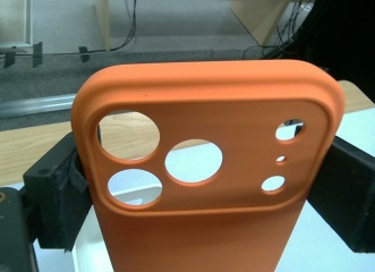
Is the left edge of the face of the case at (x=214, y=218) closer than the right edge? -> Yes
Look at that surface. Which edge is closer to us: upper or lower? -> The upper edge
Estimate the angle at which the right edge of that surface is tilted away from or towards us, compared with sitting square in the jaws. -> Away from us by 2°
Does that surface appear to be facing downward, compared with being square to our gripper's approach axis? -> Yes
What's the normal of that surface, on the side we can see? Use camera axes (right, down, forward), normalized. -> (0.10, 0.49, -0.87)
